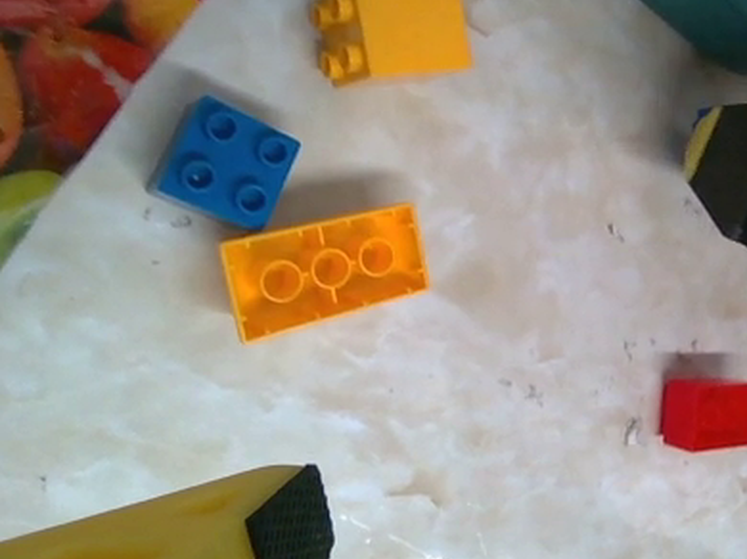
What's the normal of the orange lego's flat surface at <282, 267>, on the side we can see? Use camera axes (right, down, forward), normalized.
(0.42, 0.06, -0.91)
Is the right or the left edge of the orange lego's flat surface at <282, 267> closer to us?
The left edge.
